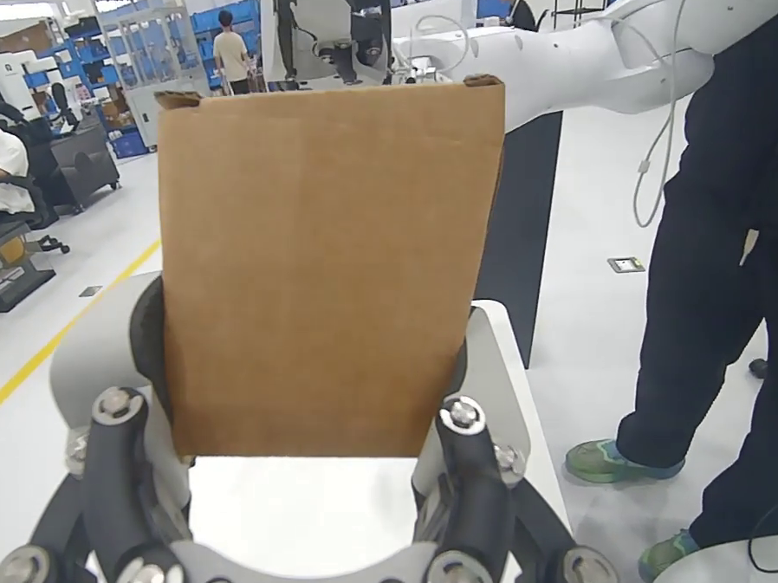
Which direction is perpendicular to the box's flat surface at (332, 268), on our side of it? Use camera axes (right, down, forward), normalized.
x=0.22, y=0.12, z=-0.97
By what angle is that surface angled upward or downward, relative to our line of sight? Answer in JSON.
{"direction": "down", "degrees": 4}
